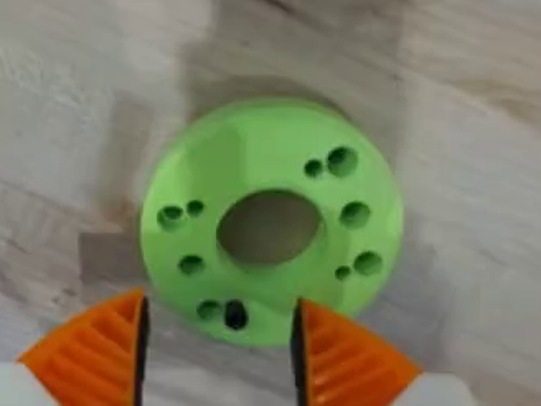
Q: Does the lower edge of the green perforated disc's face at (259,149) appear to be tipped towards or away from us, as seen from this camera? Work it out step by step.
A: Normal (right, down, forward): x=0.08, y=0.35, z=-0.93
Result: away from us
